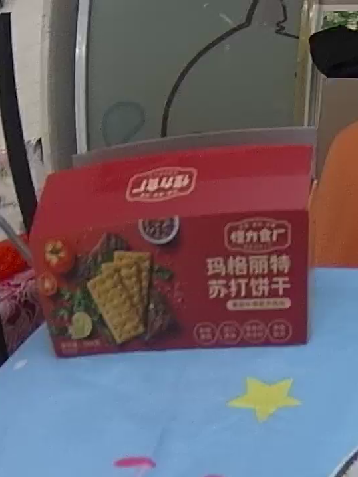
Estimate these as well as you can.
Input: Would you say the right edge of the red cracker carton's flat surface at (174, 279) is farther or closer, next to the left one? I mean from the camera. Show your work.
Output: Normal (right, down, forward): [-0.28, 0.28, -0.92]
Result: Closer
